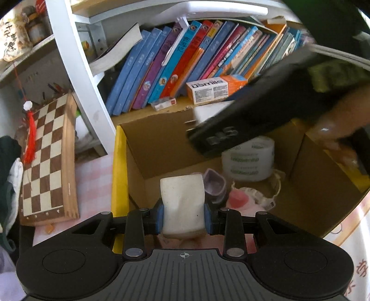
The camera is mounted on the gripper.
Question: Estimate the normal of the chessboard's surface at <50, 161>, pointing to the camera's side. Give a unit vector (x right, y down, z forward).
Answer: x=-0.03, y=-0.40, z=-0.92

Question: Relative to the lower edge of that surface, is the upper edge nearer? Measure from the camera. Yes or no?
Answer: No

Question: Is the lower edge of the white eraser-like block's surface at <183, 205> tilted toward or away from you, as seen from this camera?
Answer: Toward

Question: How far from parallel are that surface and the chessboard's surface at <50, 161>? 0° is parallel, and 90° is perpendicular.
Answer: 15 degrees

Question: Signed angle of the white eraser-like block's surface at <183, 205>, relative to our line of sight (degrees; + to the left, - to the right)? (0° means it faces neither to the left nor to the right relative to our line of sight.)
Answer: -2

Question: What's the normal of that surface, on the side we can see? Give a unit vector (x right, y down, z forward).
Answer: x=0.04, y=-0.62, z=-0.79

